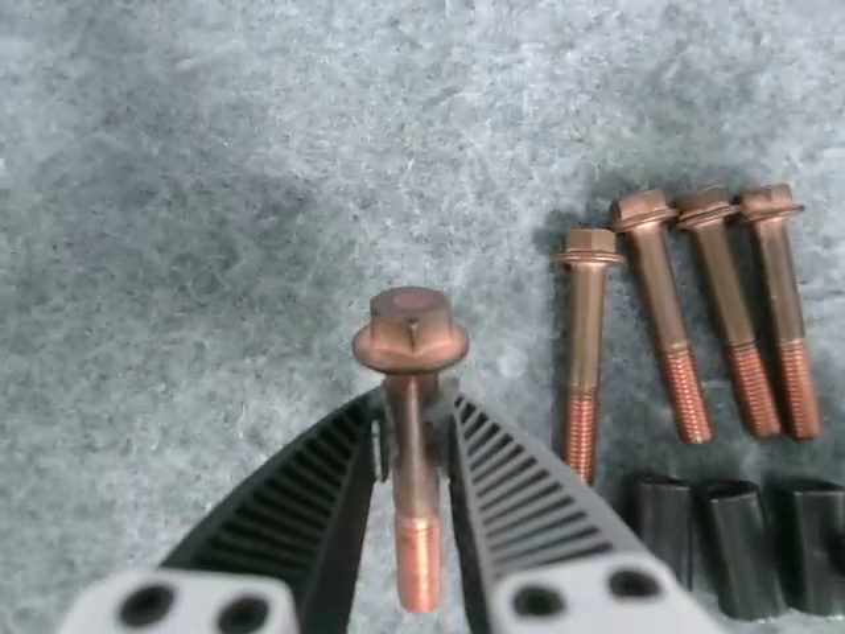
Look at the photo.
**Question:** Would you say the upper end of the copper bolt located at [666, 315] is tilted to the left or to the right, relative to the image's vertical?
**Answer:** to the left

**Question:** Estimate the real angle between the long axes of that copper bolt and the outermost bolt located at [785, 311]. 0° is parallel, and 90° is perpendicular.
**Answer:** 3 degrees

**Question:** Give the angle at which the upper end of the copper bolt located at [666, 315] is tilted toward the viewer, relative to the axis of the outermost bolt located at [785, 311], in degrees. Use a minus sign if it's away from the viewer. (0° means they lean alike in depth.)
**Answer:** 1

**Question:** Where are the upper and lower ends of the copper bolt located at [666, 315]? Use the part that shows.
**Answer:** [636, 192] and [697, 443]

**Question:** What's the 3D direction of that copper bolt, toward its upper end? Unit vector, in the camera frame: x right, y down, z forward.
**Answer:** [-0.23, -0.97, 0.01]

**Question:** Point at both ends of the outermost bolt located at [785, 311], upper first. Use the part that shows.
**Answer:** [762, 187] and [808, 439]

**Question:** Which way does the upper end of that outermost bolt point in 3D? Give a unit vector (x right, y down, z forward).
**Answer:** [-0.17, -0.98, 0.01]

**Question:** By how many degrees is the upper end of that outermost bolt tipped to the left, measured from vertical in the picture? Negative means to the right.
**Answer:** 10

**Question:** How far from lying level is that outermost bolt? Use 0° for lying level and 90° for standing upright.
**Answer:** 6 degrees

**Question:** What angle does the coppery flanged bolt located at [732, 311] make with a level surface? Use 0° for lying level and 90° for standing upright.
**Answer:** 6 degrees

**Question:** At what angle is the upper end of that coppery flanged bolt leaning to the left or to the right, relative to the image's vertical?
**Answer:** to the left by 15 degrees

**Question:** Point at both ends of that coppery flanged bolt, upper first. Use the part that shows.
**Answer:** [699, 191] and [766, 436]

